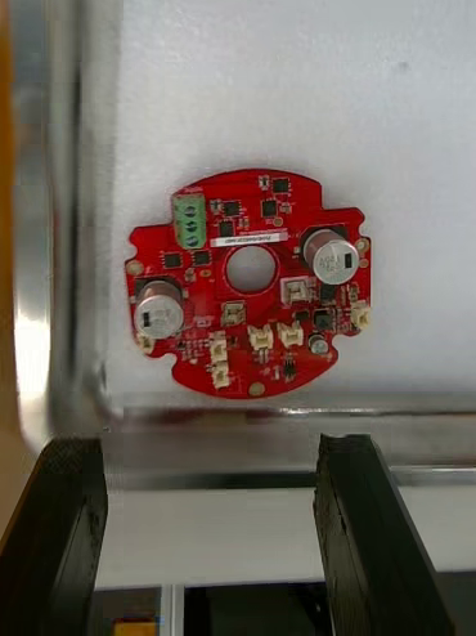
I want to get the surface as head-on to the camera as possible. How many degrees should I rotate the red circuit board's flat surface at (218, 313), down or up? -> turn it up by 24 deg
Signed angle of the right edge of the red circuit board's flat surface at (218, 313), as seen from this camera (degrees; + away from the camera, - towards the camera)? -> 7
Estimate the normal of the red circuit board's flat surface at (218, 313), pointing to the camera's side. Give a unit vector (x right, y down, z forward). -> (0.15, 0.41, -0.90)
